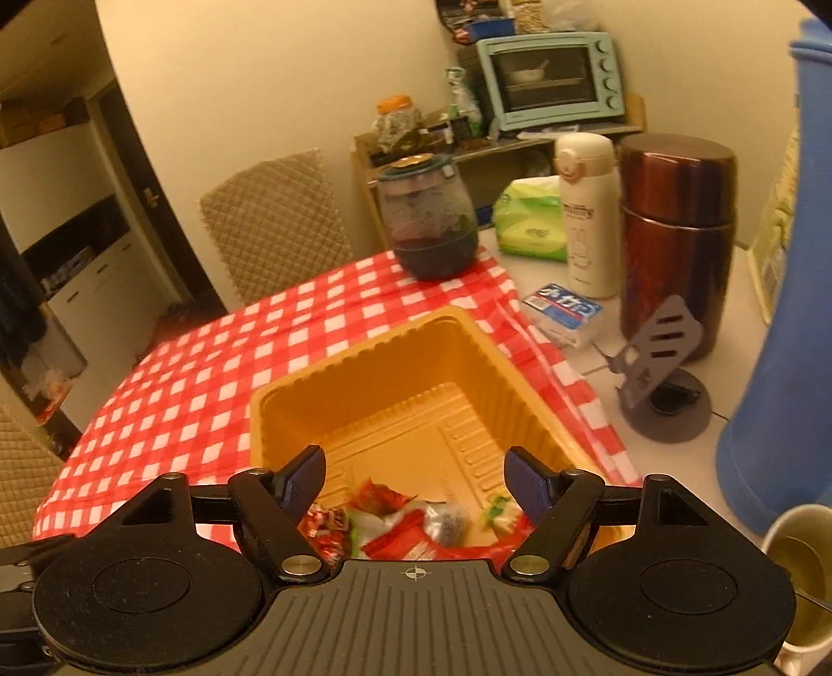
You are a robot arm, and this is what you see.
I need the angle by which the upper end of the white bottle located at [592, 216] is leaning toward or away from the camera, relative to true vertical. 1° away
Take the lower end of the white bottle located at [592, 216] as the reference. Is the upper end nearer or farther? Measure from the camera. nearer
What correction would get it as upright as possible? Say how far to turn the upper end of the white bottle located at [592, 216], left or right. 0°
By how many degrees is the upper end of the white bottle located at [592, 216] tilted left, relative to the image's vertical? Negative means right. 4
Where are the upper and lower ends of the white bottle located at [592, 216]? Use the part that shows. [583, 132] and [594, 300]
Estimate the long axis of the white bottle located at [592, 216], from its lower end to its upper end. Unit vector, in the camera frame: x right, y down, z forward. [-0.26, -0.78, -0.57]
